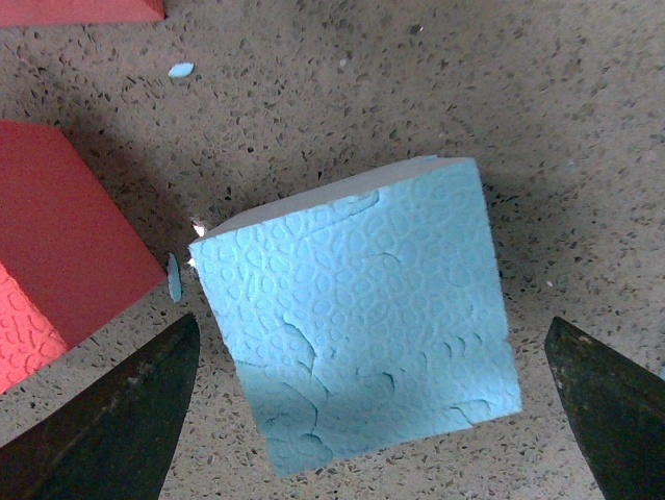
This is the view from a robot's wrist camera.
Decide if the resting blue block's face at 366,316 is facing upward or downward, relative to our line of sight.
down

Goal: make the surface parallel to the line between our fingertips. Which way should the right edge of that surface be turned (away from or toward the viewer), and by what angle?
turn it toward the viewer by 3 degrees

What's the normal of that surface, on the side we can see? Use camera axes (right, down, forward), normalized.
[0.06, 0.18, -0.98]

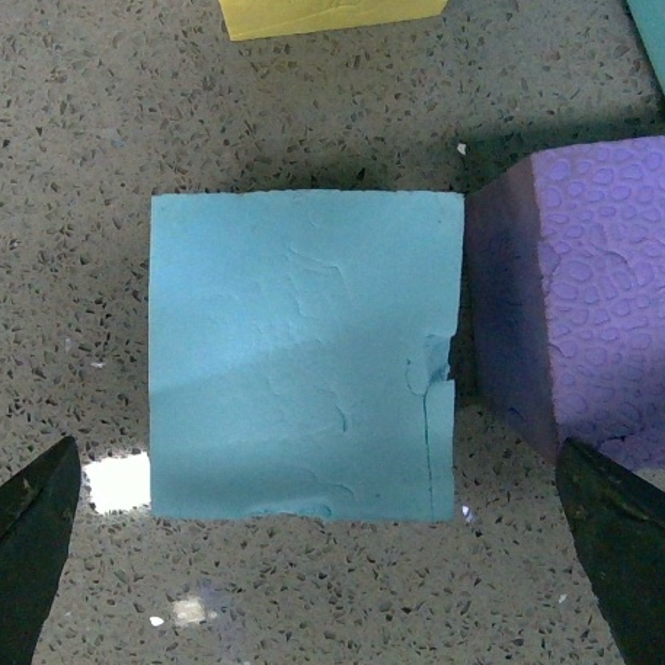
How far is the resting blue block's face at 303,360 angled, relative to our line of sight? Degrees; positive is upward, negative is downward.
-7

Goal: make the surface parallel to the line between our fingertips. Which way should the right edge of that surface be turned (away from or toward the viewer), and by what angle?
turn it away from the viewer by 4 degrees

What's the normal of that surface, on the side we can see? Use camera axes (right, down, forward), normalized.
[0.06, 0.07, -1.00]

